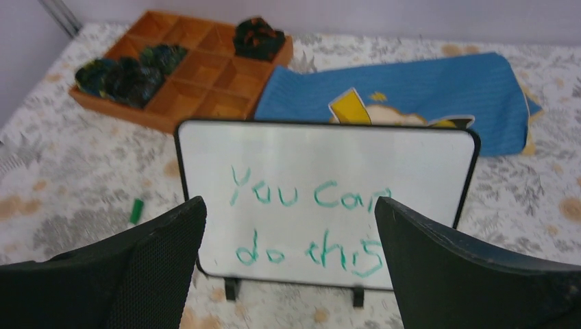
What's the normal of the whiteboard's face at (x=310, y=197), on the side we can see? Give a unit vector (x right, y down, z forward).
[-0.10, 0.41, -0.91]
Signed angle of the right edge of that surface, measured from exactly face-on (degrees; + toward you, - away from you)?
3
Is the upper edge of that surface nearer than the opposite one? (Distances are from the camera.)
Yes.
